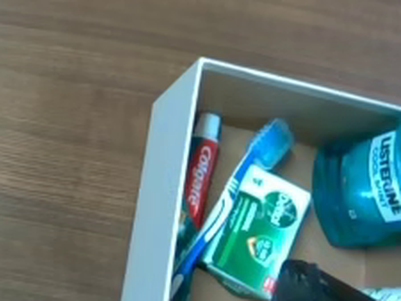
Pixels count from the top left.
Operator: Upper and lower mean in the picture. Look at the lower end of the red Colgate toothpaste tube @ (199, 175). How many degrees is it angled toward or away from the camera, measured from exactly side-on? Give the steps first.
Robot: Ends: lower (187, 237); upper (211, 113)
Axis, upper to lower (right, down, forward): x=-0.20, y=0.94, z=-0.29
Result: 15° toward.
